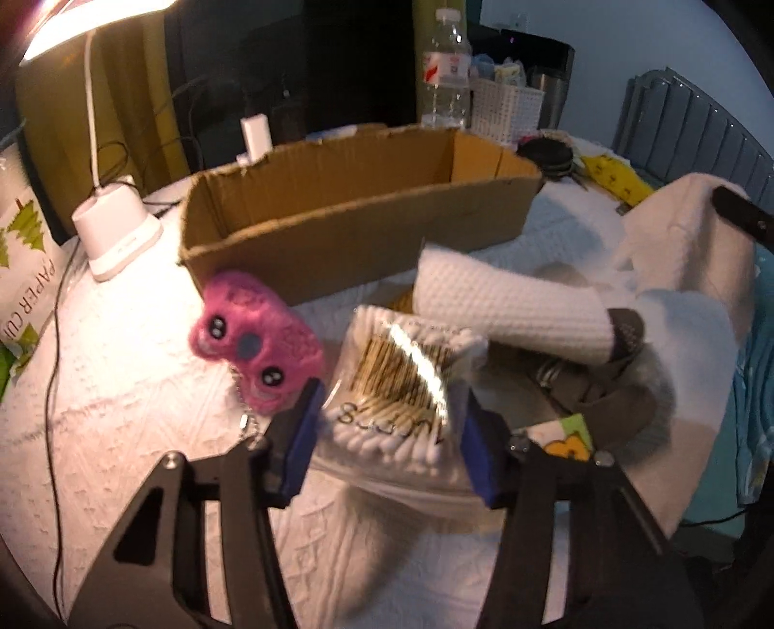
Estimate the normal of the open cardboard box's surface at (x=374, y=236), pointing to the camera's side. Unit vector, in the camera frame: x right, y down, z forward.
[0.42, 0.80, -0.44]

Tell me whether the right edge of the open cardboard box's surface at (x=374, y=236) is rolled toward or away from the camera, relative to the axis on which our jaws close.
away

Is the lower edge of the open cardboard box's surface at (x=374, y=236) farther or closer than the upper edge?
farther

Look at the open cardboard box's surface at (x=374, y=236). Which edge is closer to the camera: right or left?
left

